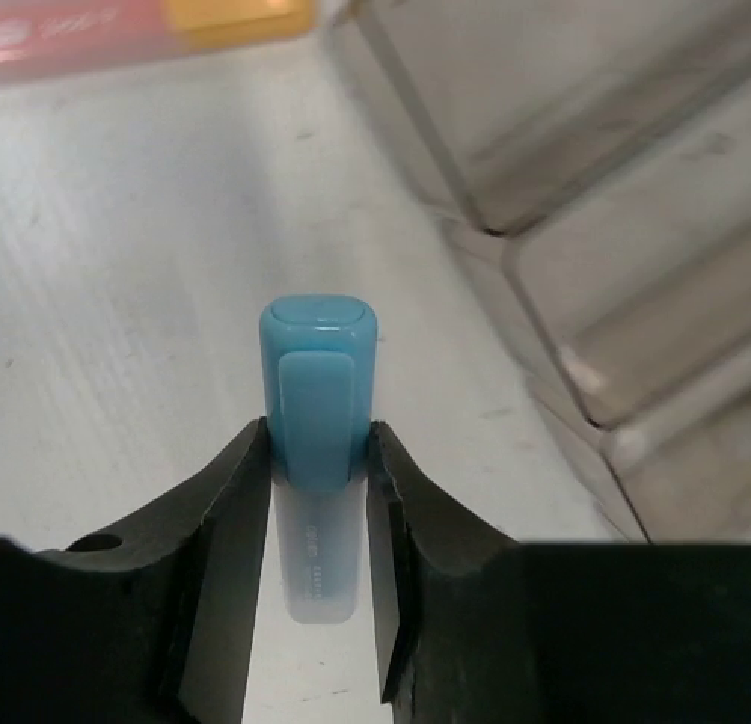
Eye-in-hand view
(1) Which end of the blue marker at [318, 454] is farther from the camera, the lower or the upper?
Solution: the lower end
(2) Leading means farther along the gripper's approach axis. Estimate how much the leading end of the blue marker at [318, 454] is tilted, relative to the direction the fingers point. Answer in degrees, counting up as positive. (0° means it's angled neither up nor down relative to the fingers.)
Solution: 75
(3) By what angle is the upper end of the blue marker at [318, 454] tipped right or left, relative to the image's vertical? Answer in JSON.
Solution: {"direction": "left", "degrees": 2}
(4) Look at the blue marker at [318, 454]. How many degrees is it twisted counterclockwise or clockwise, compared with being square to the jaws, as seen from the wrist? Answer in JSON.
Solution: {"direction": "none", "degrees": 0}
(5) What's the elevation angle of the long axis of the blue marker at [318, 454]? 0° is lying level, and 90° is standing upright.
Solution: 15 degrees
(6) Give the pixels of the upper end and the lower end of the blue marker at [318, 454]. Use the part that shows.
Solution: [313, 296] and [323, 622]
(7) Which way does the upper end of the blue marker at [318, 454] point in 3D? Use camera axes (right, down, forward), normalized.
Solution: [0.03, -0.82, -0.58]
